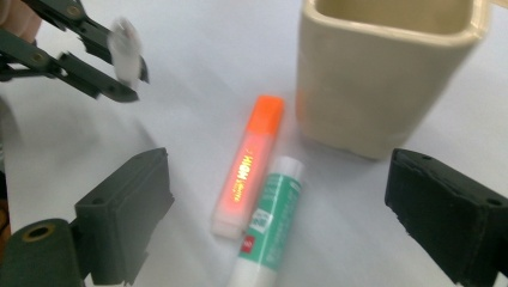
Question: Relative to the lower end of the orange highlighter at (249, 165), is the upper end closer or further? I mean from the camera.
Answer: further

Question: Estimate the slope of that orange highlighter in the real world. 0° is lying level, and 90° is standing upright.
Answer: 0 deg

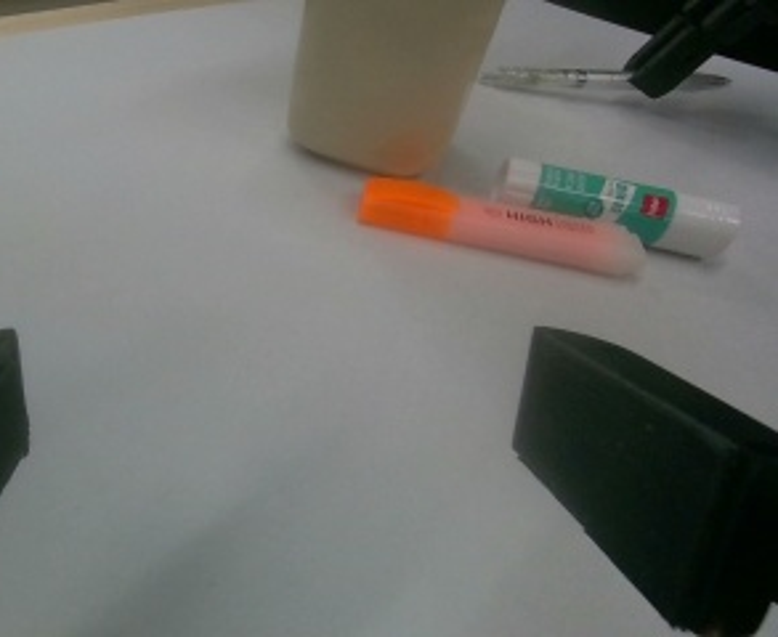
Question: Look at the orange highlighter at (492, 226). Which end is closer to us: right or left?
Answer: the left end

